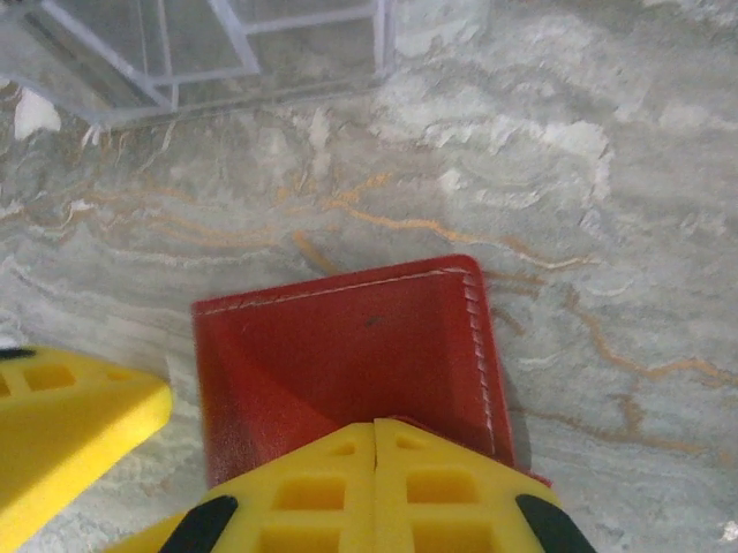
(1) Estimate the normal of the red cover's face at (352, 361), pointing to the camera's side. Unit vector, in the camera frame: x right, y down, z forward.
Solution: x=-0.34, y=0.00, z=-0.94
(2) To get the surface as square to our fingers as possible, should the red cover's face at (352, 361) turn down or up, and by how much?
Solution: Turn it down by 26°.
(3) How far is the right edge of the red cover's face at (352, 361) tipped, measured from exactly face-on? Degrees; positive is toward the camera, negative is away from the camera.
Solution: 22
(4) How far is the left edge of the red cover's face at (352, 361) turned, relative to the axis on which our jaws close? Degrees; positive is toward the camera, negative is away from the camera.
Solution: -19
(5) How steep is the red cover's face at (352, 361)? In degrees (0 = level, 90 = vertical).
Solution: 3°.
